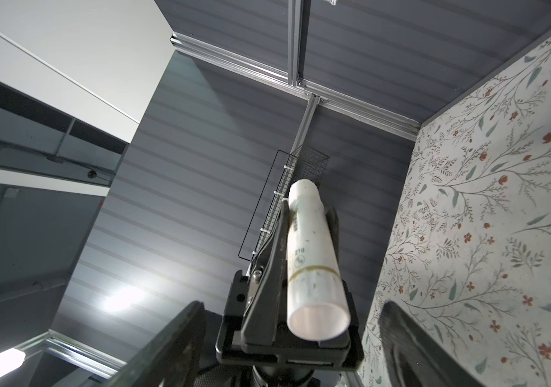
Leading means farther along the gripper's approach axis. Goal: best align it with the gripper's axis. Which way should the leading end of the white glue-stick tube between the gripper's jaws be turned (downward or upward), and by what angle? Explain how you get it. Ends: upper 303,179; lower 320,340
Axis, lower to upper (right, down, forward): [0.05, -0.57, 0.82]
Fingers: [0.06, -0.47, 0.88]
Result: Turn it downward by 7 degrees
